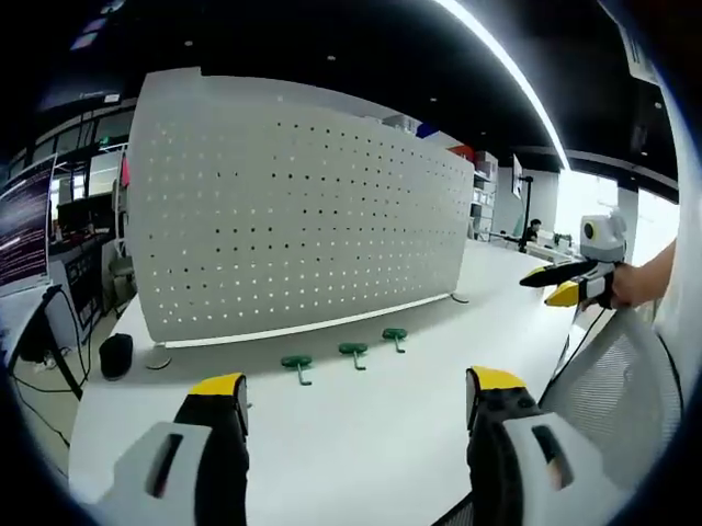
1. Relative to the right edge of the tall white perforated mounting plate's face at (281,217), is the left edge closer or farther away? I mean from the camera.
closer
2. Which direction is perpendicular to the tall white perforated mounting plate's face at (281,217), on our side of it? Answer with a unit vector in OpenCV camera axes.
(0.50, 0.28, -0.82)
